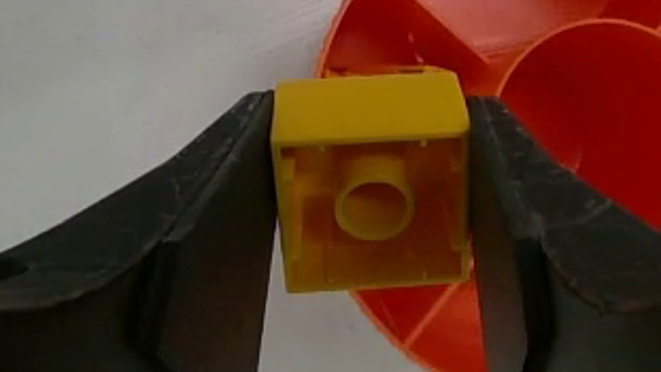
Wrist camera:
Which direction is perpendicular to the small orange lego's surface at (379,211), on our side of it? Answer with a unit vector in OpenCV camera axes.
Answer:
x=0.00, y=0.53, z=-0.85
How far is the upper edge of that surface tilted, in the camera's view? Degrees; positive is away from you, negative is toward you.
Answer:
-34
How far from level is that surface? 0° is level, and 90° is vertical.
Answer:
27 deg
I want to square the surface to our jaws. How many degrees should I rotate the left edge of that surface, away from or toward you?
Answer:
turn it away from me by 4 deg
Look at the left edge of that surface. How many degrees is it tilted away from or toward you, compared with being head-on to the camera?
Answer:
toward me by 4 deg
